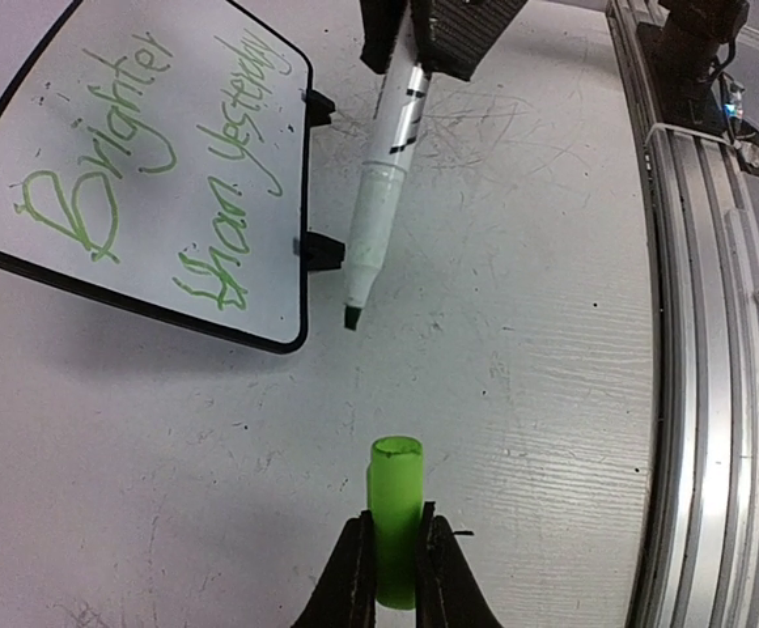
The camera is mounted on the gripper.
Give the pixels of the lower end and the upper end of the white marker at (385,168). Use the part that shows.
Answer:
(350,328) and (423,8)
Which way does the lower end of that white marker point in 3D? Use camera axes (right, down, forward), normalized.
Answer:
x=-0.21, y=0.97, z=0.15
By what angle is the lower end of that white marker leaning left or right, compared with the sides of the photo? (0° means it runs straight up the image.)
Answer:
Left by 13°
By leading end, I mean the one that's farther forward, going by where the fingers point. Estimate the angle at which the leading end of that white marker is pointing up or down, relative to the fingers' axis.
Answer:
Up by 72°
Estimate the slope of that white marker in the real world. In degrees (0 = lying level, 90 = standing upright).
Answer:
31°
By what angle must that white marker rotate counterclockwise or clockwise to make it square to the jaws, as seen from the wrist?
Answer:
Turn it counterclockwise by 13°
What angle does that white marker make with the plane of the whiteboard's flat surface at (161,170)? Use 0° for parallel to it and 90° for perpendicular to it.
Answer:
33°
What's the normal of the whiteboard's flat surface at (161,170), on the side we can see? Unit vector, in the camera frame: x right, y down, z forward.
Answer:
x=0.76, y=-0.32, z=-0.56
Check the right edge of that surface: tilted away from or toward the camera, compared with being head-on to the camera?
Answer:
Away
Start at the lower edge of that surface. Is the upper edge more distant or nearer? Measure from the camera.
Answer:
More distant
